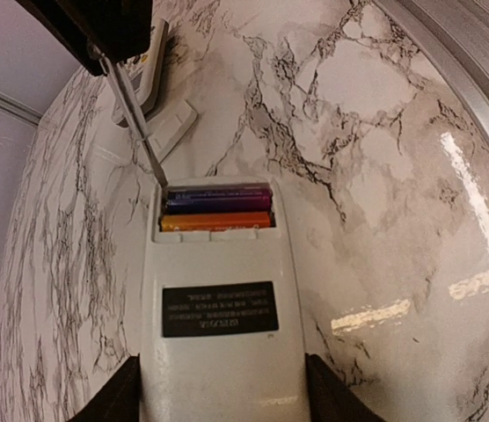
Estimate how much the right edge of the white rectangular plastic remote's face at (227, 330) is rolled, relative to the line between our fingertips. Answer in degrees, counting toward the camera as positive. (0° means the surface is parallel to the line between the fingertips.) -1
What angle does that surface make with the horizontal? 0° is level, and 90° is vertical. 39°
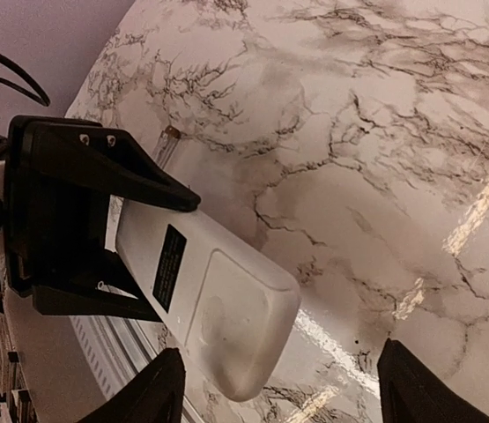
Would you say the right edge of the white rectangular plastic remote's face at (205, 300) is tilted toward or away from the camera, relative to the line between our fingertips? toward
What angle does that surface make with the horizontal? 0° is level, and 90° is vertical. 10°
